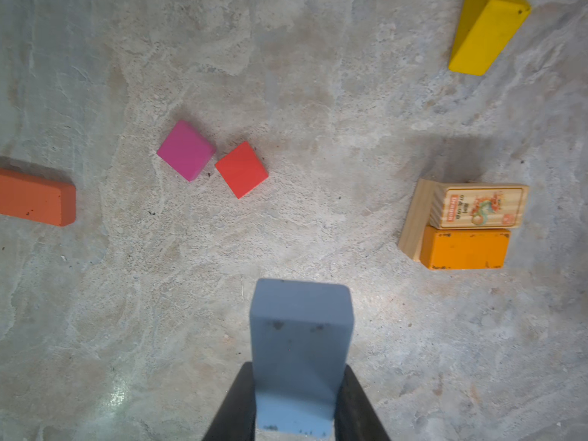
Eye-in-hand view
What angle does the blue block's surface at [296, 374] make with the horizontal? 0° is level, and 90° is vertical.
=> 14 degrees
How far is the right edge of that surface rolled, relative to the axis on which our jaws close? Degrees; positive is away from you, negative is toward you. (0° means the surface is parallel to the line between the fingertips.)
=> -5
